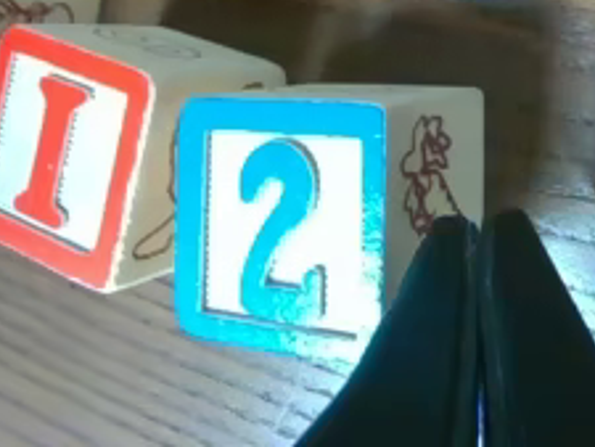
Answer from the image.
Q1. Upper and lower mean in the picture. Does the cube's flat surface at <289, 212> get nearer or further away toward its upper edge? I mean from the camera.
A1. nearer

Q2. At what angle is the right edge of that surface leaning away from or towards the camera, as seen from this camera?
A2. 35 degrees towards

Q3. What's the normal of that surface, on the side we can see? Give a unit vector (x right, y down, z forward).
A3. x=-0.56, y=0.18, z=-0.81

